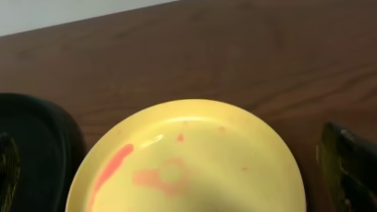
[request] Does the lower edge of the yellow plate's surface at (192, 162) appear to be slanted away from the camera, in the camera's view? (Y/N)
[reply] N
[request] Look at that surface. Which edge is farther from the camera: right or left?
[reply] left
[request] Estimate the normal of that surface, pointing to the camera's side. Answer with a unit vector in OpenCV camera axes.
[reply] [-0.18, -0.68, -0.71]
